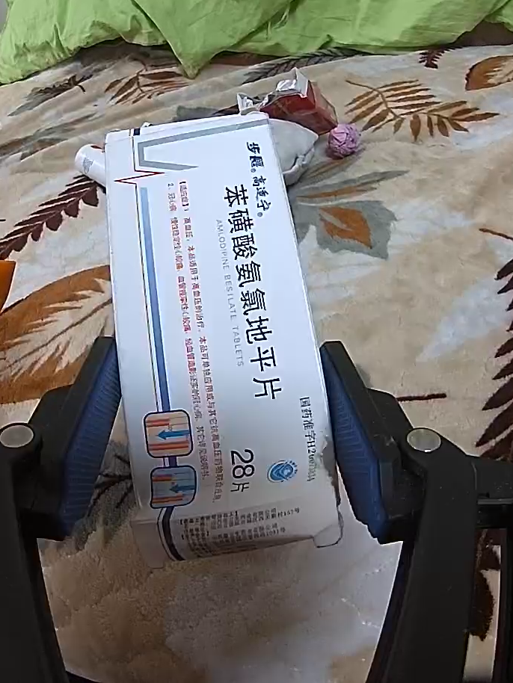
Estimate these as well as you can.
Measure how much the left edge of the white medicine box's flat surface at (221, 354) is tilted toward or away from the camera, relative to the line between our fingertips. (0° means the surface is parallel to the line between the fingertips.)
4 deg away
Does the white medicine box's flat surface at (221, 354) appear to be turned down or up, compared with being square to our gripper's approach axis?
Up
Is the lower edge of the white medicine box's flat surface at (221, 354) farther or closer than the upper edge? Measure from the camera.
Closer
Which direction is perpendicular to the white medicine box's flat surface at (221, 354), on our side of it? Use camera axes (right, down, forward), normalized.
x=0.01, y=-0.17, z=-0.99
